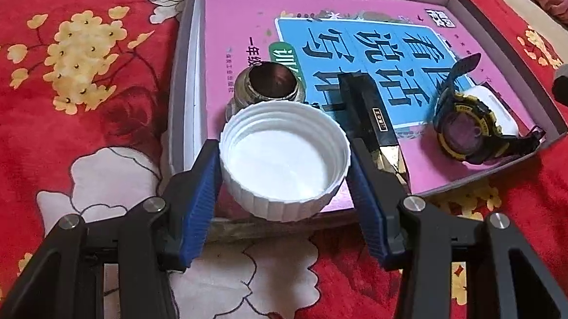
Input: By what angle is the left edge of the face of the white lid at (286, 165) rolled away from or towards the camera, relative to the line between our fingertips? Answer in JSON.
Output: {"direction": "towards", "degrees": 5}
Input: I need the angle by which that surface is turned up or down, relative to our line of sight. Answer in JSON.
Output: {"direction": "up", "degrees": 28}
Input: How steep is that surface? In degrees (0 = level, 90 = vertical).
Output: 6 degrees
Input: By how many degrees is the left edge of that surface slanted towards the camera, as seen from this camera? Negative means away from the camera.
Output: 7
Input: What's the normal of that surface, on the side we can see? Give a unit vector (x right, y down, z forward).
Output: x=0.10, y=-0.49, z=-0.87
